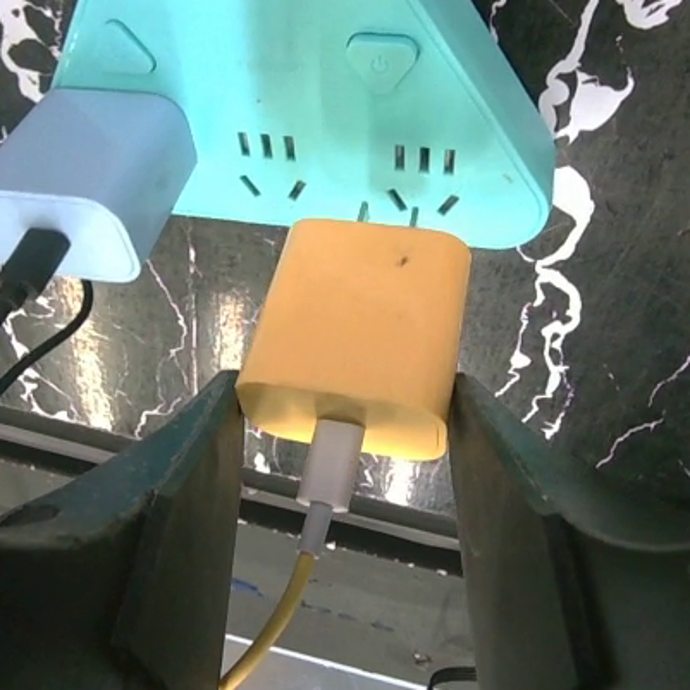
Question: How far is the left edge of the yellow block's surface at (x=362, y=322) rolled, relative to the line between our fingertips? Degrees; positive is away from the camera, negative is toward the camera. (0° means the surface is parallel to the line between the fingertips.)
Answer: 4

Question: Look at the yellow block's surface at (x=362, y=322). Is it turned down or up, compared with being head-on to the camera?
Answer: Up.

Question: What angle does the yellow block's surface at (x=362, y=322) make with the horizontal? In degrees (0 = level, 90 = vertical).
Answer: 66 degrees.

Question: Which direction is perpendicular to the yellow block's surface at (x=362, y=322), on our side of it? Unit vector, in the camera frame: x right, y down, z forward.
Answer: x=-0.10, y=-0.43, z=-0.90

